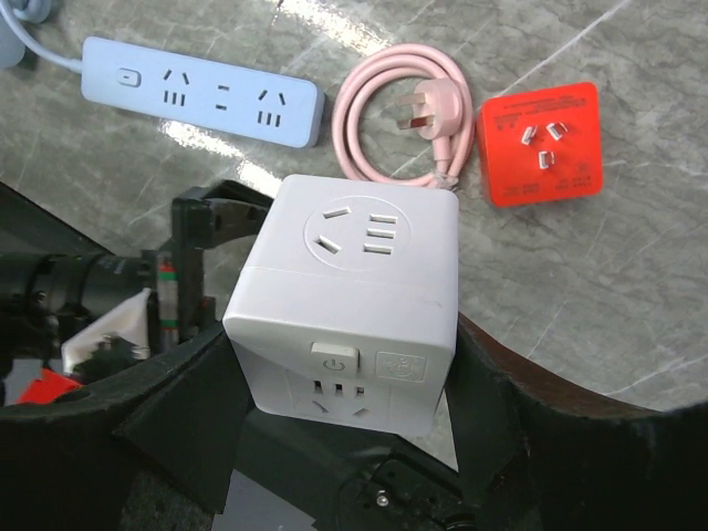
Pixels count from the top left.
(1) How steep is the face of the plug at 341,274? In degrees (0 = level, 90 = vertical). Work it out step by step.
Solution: Normal (right, down, forward): x=-0.02, y=-0.64, z=-0.77
Up: x=-0.18, y=0.23, z=-0.96
Result: 53°
